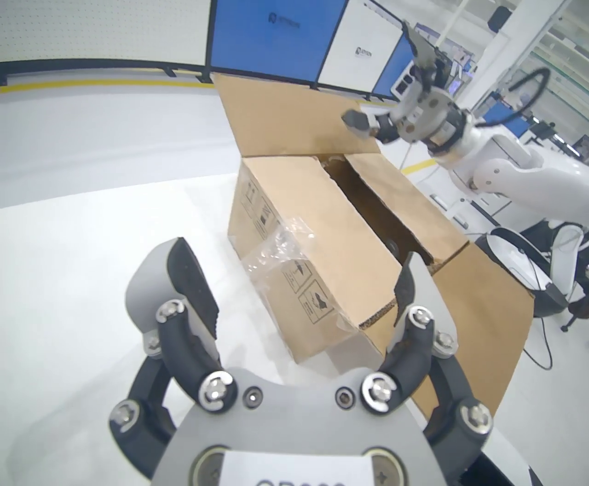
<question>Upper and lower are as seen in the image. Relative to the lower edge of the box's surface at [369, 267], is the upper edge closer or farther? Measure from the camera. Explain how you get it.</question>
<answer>Normal (right, down, forward): [0.30, -0.58, -0.76]
Result: farther</answer>
